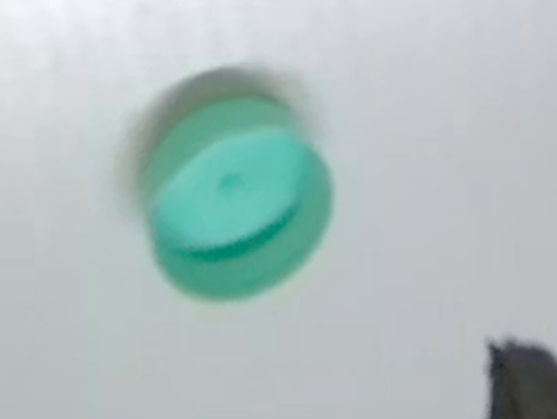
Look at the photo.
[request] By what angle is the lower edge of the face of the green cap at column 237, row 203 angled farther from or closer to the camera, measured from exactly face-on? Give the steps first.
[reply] Normal (right, down, forward): x=0.37, y=0.61, z=-0.70
Result: Farther from the camera by 40°.
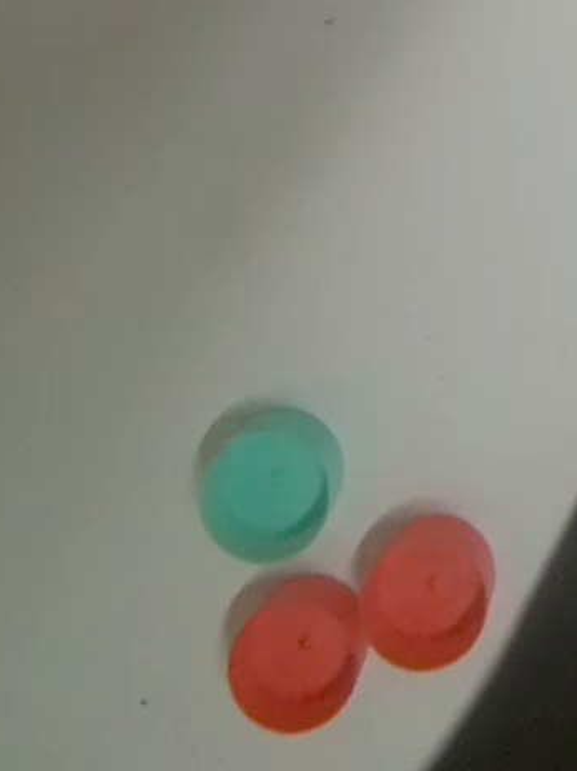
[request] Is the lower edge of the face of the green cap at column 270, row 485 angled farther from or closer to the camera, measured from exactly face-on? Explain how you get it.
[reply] Normal (right, down, forward): x=-0.38, y=0.44, z=-0.81
Result: Farther from the camera.
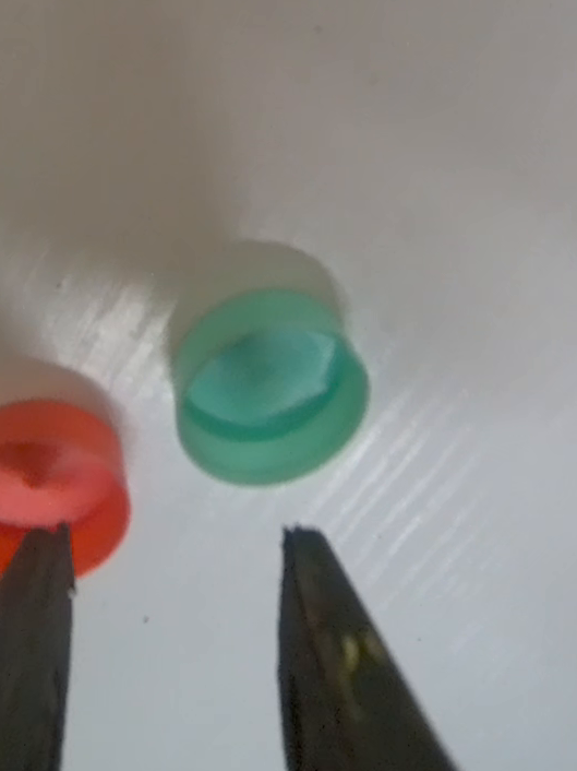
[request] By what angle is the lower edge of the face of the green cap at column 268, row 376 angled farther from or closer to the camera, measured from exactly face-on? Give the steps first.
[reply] Normal (right, down, forward): x=0.25, y=0.65, z=-0.72
Result: Farther from the camera by 41°.
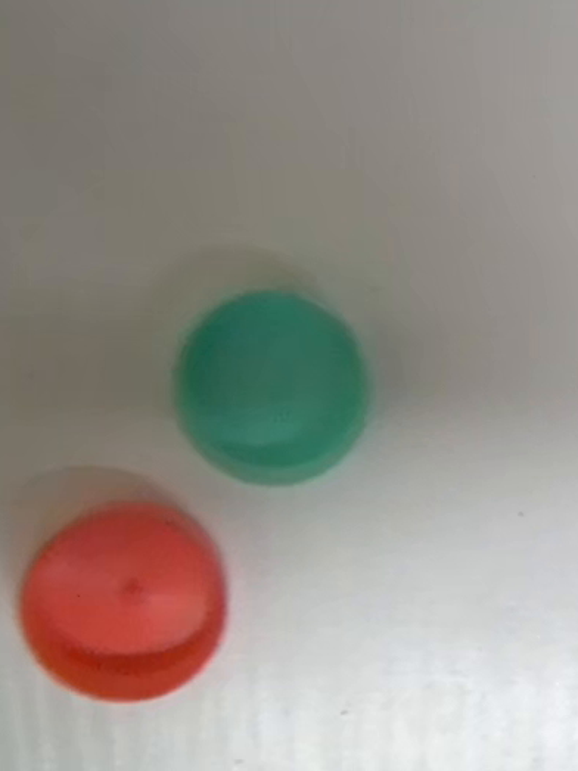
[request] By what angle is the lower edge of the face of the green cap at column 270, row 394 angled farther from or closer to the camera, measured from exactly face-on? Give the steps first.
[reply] Normal (right, down, forward): x=-0.05, y=0.12, z=-0.99
Result: Farther from the camera by 7°.
